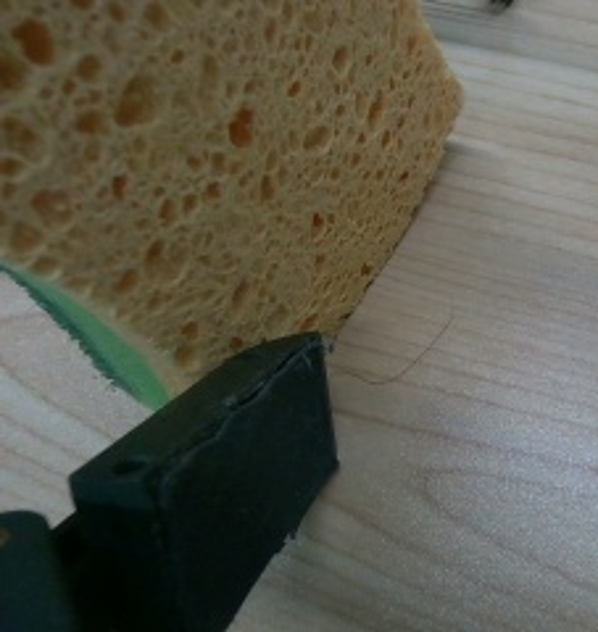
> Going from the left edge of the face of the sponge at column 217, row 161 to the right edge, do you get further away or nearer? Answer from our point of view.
Further away.
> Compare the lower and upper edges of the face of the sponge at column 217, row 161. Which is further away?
The lower edge.
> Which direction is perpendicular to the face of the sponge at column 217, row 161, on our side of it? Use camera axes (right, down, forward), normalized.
(0.74, 0.31, -0.60)
